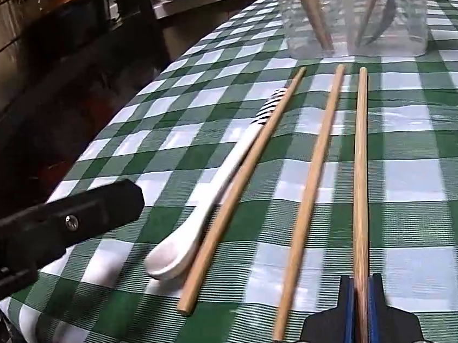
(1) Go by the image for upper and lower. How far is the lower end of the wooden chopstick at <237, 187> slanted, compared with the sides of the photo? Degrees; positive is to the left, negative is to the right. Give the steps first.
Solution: Ends: lower <181, 313>; upper <305, 67>
Result: 27
